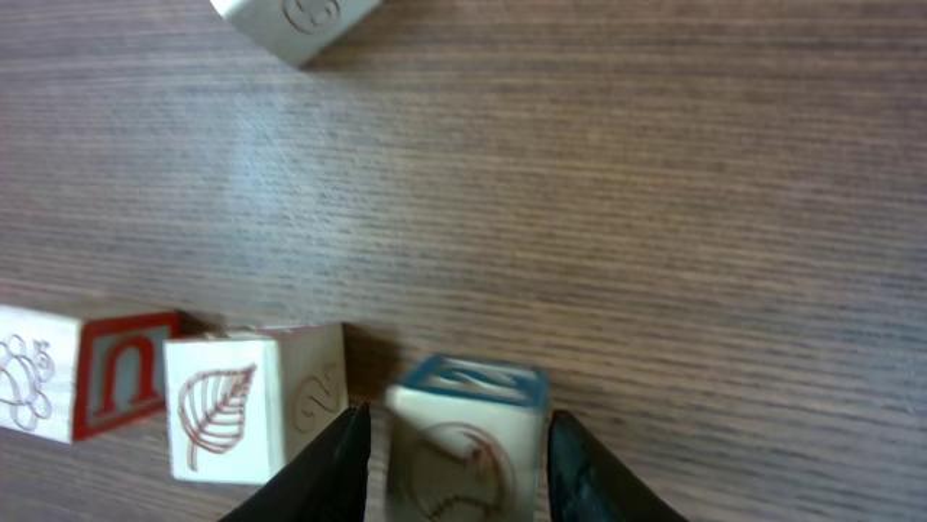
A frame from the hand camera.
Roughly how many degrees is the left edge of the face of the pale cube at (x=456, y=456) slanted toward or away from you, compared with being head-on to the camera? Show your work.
Normal (right, down, forward): [-0.07, -0.06, -1.00]
Result: 5 degrees away from me
